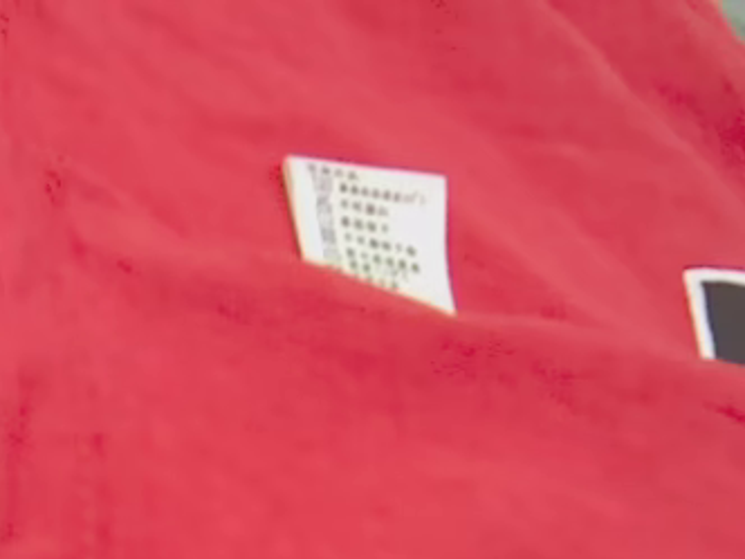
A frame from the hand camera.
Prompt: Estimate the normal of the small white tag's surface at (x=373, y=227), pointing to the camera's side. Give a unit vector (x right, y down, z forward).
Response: [0.54, -0.65, -0.54]

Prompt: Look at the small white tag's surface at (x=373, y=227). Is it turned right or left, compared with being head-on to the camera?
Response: Right.

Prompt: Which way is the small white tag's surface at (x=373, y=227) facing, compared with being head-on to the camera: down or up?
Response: Up.

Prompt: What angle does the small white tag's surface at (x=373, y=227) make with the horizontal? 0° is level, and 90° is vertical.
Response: 1°.

